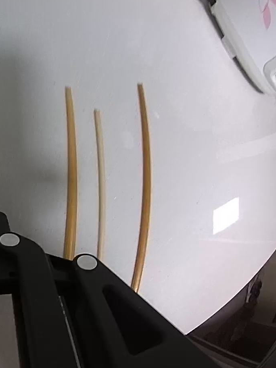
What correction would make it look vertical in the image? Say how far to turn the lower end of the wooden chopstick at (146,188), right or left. turn it right by 2°
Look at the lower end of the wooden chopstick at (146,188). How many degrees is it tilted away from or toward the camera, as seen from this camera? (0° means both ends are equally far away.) toward the camera by 3°
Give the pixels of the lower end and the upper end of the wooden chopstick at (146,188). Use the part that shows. (133,291) and (139,83)
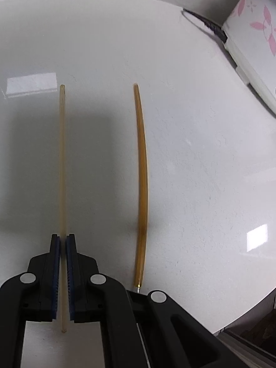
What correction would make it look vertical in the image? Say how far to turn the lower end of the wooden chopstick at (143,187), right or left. 0°
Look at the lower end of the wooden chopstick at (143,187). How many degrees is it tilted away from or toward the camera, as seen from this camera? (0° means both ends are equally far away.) toward the camera by 14°
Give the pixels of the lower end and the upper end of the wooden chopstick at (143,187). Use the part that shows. (136,292) and (135,83)
